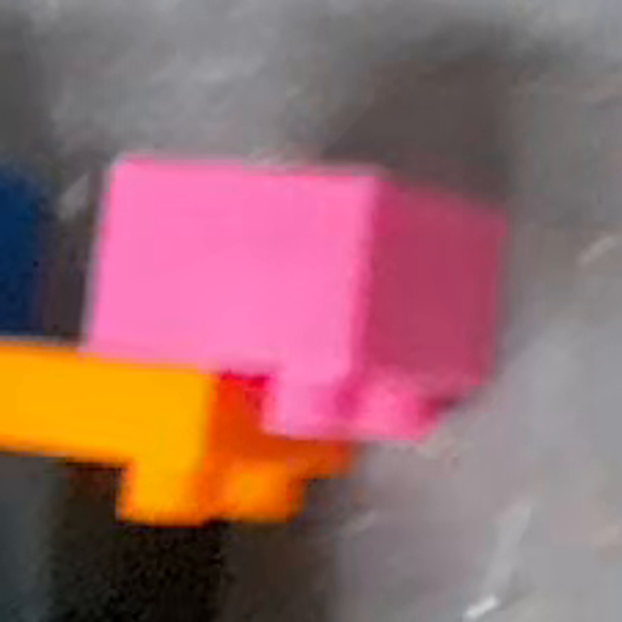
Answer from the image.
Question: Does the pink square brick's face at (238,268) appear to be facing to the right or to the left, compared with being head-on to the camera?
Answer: Left.

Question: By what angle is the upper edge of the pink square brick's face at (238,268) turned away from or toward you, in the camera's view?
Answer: 7° away.

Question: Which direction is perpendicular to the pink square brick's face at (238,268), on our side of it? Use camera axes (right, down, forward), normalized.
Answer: [-0.49, -0.09, -0.86]

